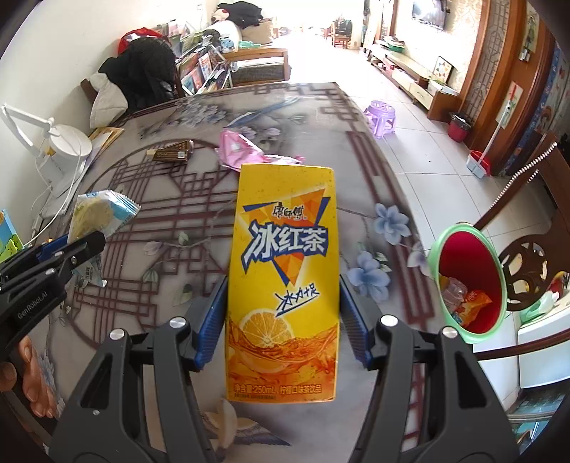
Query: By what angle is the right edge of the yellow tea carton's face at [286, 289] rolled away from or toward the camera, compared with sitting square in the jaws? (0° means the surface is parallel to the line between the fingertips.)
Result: 3° away from the camera
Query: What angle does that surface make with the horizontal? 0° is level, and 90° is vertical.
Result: 16°
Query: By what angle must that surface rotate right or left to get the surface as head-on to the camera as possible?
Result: turn it 4° left
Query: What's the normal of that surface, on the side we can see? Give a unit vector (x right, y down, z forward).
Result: [0.06, -0.26, -0.96]
